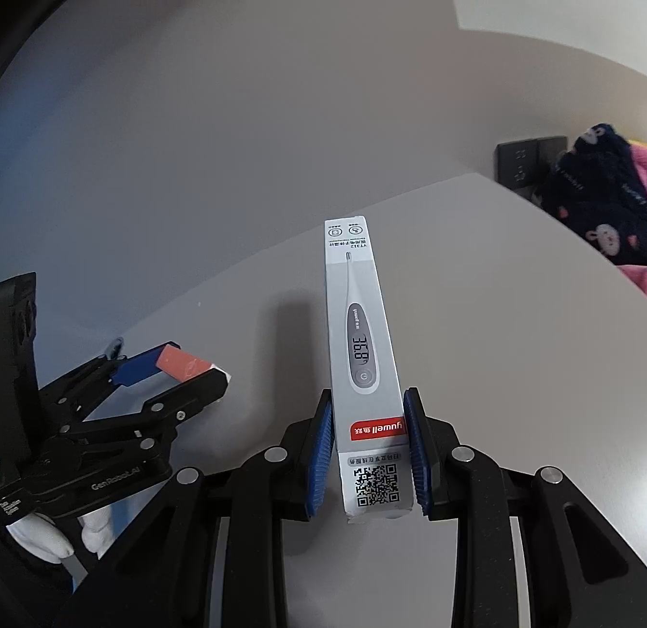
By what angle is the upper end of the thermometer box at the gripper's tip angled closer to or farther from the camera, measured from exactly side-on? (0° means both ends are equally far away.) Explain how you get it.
Ends: upper (346, 217); lower (383, 519)
Axis, lower to upper (right, down, forward): (-0.03, -0.81, 0.59)
Result: Farther from the camera by 33 deg
